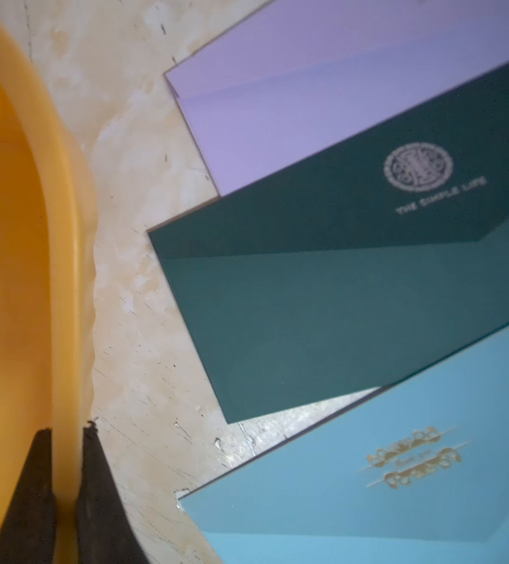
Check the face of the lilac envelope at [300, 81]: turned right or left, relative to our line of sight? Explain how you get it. Normal (right, down, forward): x=0.25, y=0.13, z=-0.96
Result: right
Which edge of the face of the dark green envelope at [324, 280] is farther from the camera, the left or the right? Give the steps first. Normal (right, down, forward): x=0.25, y=0.17, z=-0.95
Result: the right edge
